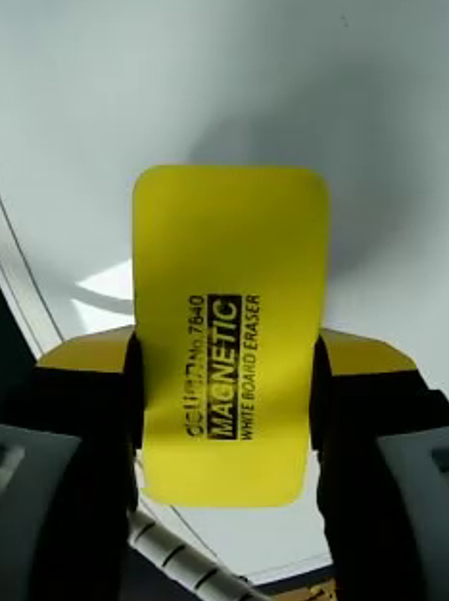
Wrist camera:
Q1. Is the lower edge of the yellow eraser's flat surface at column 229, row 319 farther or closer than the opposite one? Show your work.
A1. Normal (right, down, forward): (0.03, 0.23, -0.97)
Result: Farther

